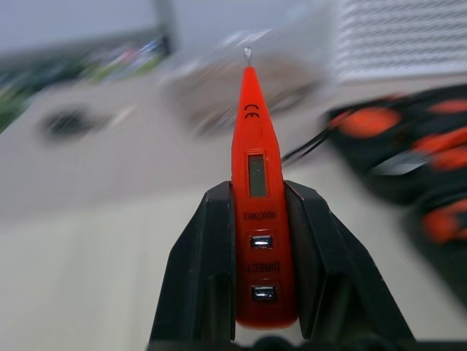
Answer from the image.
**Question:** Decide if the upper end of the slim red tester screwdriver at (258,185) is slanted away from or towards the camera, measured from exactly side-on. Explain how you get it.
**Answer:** Ends: upper (246,47); lower (269,327)
Axis, lower to upper (right, down, forward): [-0.02, -0.85, 0.53]
Result: away from the camera

